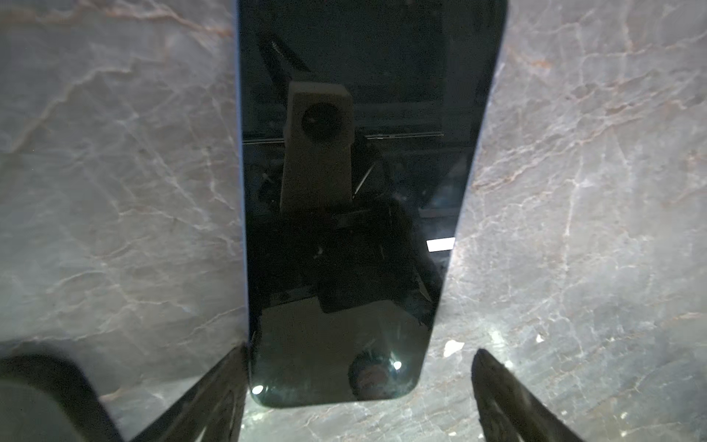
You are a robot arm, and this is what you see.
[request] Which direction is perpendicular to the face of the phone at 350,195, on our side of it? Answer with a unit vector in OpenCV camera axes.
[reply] (0.16, 0.33, -0.93)
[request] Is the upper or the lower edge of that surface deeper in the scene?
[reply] The lower edge.
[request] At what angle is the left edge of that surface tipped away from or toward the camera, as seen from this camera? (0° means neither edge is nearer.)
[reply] Toward the camera by 9°.
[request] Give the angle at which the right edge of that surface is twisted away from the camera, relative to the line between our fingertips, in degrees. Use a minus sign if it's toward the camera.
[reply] 10
